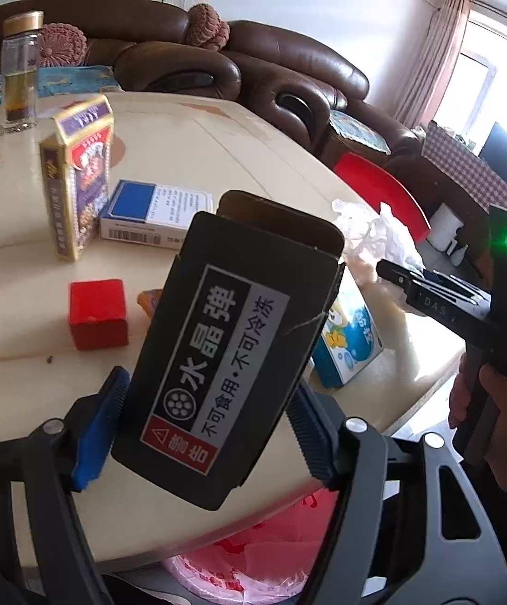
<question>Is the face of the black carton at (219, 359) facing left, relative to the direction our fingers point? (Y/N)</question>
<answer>Y</answer>
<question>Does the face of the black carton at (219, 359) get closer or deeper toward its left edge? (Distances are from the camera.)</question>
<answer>Deeper</answer>
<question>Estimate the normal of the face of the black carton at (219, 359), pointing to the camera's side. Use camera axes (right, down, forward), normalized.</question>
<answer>(-0.13, -0.08, -0.99)</answer>
